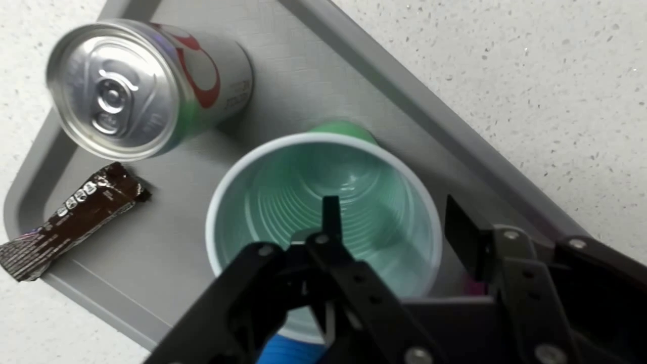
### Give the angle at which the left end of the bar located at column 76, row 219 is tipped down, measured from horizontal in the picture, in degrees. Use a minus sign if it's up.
38

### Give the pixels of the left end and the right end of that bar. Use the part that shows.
column 7, row 273 and column 134, row 173

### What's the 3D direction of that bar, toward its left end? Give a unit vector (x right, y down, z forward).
(-0.79, 0.61, 0.03)

